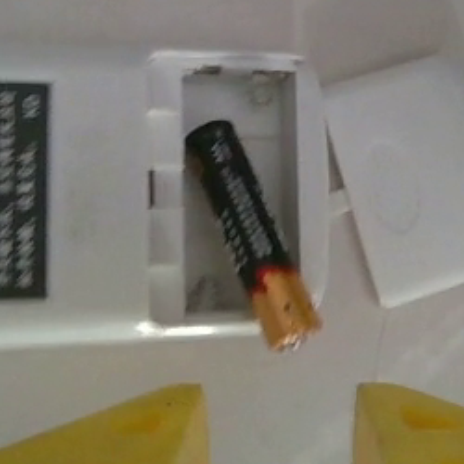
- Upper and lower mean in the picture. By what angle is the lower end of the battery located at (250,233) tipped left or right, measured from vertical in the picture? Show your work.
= Ends: lower (300,343); upper (202,125)
Result: right by 24°
